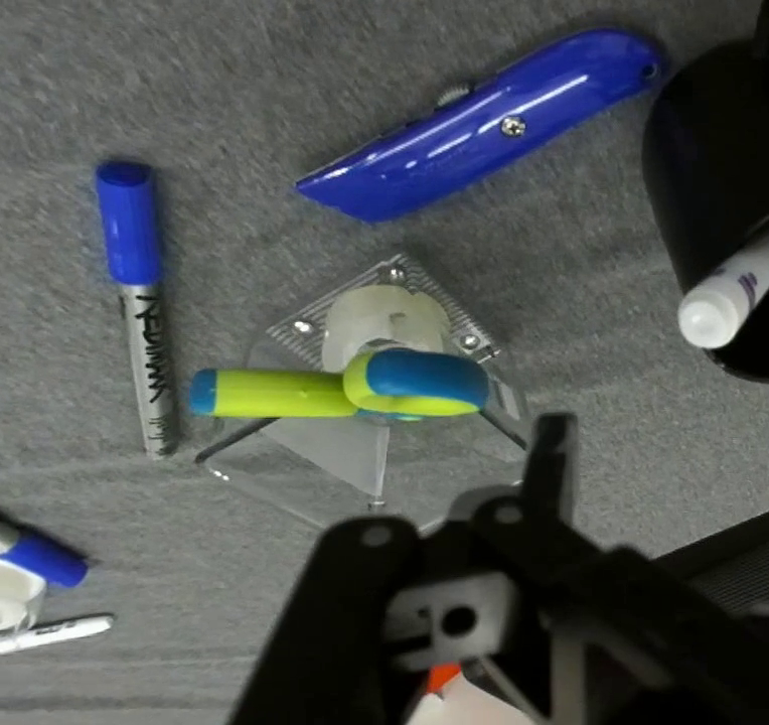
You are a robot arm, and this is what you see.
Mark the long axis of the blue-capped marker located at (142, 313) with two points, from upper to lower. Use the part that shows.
(121, 161) and (162, 458)

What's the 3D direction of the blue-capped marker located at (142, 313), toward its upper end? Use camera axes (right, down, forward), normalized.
x=0.11, y=-0.67, z=-0.74

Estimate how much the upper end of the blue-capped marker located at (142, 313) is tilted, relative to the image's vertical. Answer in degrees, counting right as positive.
-8

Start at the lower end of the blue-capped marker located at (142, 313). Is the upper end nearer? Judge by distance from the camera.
Yes

